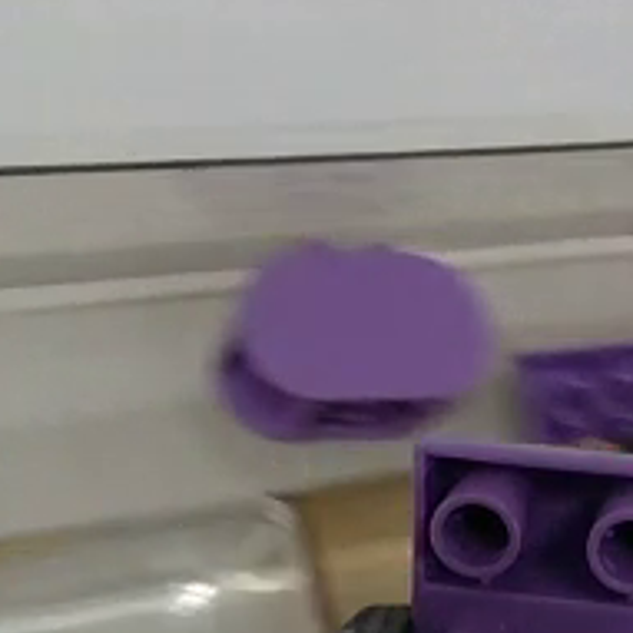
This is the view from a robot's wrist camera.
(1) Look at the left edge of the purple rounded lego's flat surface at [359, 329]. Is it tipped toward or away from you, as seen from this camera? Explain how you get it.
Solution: Normal (right, down, forward): [0.21, -0.42, -0.88]
Result: toward me
